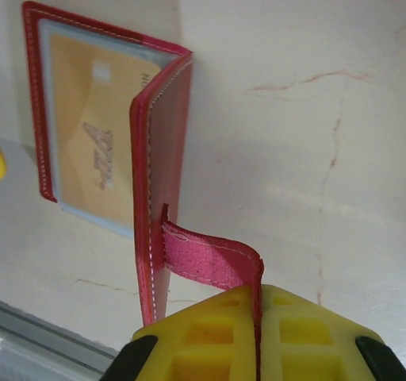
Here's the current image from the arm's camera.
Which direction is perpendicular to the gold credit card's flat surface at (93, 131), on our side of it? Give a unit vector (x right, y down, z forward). [-0.41, 0.35, -0.85]
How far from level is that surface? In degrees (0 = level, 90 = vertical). 5°
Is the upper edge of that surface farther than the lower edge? no
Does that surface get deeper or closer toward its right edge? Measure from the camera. closer
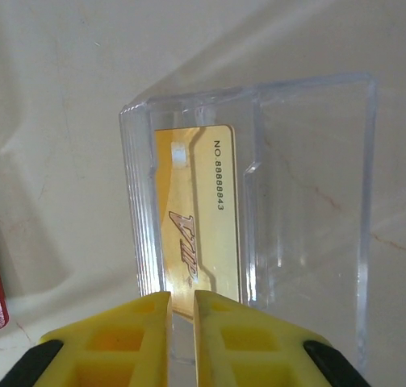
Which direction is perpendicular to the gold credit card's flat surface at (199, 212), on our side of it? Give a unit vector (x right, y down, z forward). [-0.65, 0.20, -0.73]
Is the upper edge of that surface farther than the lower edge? no
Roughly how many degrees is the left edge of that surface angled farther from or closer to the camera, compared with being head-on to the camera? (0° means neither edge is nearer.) 43° farther from the camera
